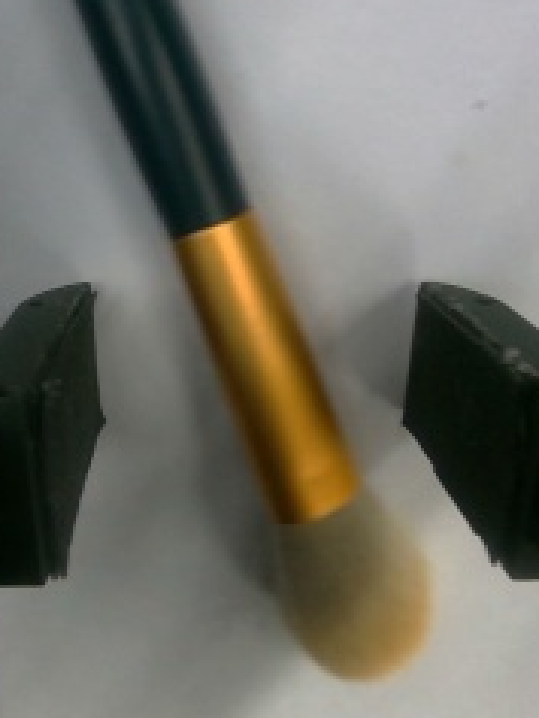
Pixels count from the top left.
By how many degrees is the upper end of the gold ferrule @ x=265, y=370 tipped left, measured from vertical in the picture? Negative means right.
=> 20
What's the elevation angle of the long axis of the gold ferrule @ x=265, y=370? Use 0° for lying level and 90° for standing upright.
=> 2 degrees
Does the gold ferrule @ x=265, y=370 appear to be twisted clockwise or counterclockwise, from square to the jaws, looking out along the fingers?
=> counterclockwise
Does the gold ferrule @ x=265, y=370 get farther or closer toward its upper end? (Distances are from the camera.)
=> closer
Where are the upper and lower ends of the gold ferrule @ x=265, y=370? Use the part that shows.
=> x=213, y=226 and x=318, y=517
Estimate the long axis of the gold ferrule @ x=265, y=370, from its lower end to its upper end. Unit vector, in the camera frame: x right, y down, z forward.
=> (-0.32, -0.90, -0.30)
